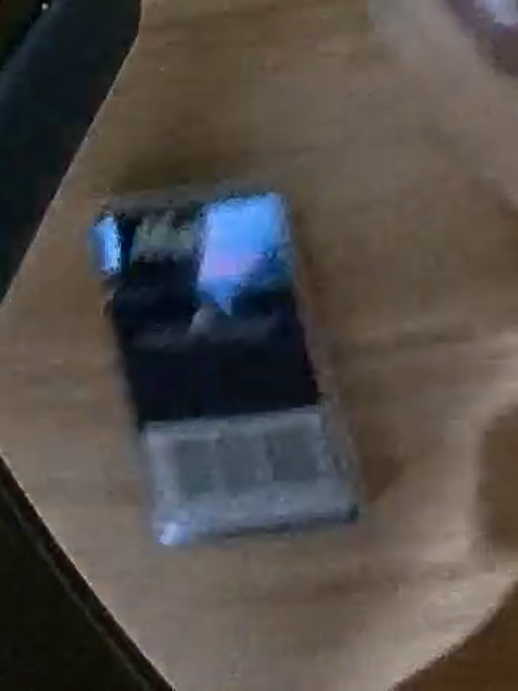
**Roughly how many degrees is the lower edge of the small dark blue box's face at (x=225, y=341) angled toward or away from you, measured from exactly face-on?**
2 deg away from me.

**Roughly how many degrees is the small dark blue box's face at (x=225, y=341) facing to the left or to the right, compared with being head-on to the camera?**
12 deg to the left.

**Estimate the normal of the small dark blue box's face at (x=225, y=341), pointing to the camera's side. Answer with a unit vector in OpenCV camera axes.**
(-0.17, 0.04, -0.98)

